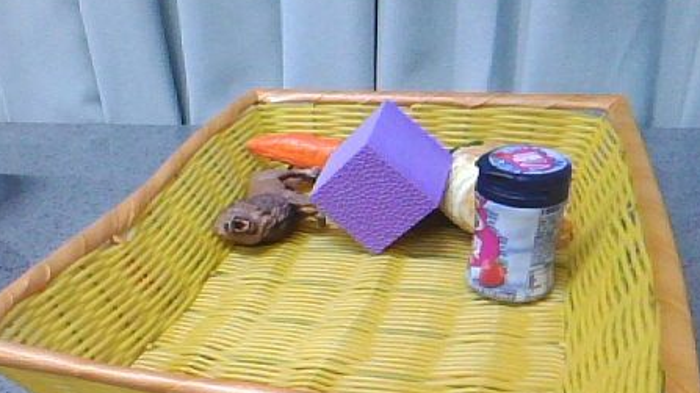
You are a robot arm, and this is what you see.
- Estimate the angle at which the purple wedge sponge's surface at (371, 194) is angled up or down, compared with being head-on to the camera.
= 34° down
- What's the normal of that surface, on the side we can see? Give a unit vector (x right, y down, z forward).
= (-0.16, 0.55, -0.82)
